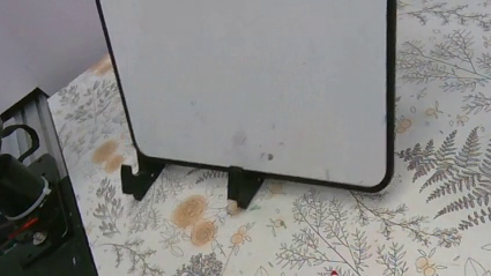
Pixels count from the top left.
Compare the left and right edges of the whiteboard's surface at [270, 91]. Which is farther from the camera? the left edge
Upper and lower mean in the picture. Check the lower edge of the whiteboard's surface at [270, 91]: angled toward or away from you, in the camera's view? away from me
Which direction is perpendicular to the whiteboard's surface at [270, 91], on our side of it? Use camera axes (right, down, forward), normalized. [-0.63, 0.26, -0.73]
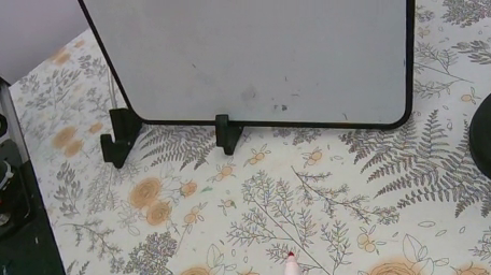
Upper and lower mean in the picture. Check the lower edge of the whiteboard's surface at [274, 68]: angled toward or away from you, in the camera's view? away from me
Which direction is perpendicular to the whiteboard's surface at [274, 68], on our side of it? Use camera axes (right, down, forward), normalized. [-0.40, 0.58, -0.71]
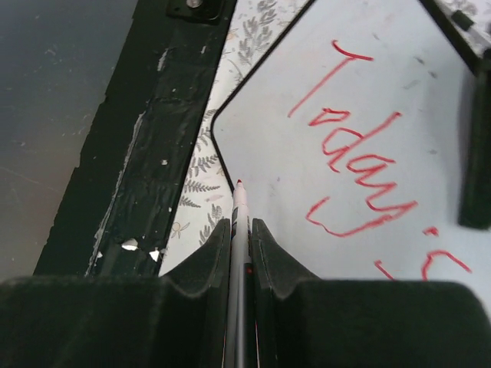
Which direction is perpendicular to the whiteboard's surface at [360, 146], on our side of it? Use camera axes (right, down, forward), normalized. [-0.73, 0.01, -0.68]
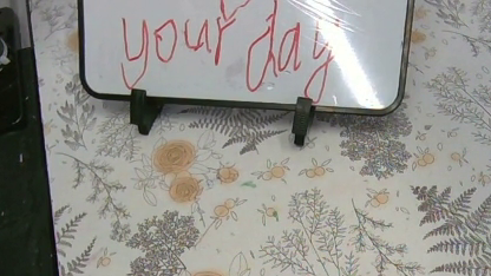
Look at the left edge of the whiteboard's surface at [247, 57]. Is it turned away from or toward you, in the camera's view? away from me
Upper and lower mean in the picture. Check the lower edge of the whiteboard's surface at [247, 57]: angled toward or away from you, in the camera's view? toward me
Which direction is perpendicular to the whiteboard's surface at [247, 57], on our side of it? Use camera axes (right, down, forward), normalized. [-0.28, -0.11, -0.95]
